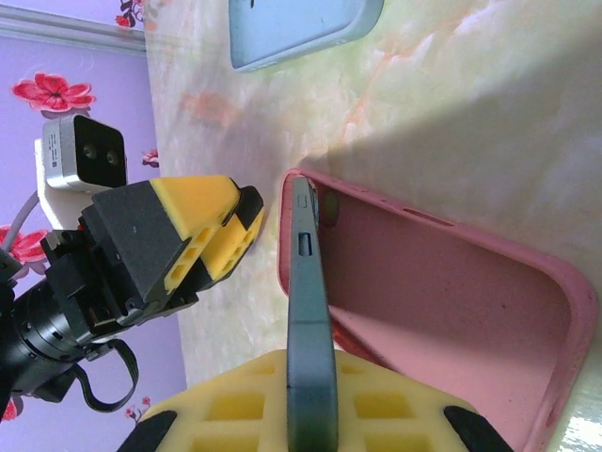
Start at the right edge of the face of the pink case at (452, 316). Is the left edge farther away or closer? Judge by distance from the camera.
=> farther away
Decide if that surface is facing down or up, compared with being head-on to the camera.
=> down
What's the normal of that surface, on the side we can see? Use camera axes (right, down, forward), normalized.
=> [-0.85, 0.09, -0.52]
